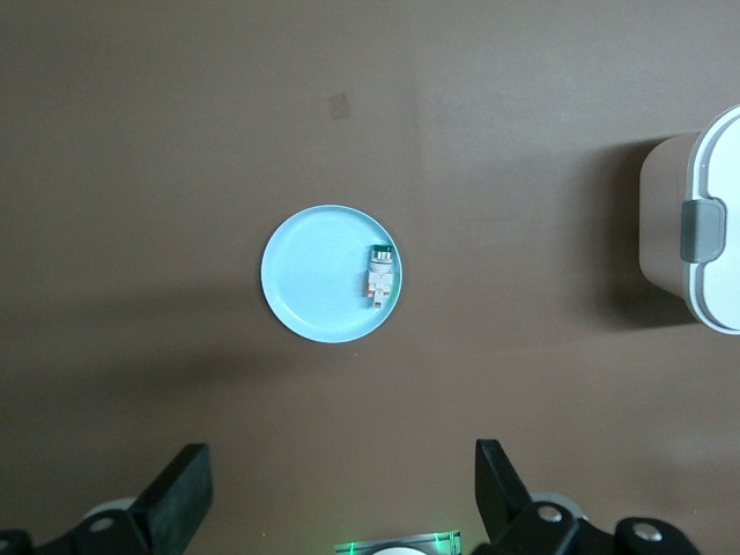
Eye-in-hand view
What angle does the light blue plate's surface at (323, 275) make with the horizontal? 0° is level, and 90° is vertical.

0°

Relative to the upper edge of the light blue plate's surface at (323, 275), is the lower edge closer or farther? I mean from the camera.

farther

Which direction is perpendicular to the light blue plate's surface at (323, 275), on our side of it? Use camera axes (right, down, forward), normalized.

[0.02, 0.20, -0.98]

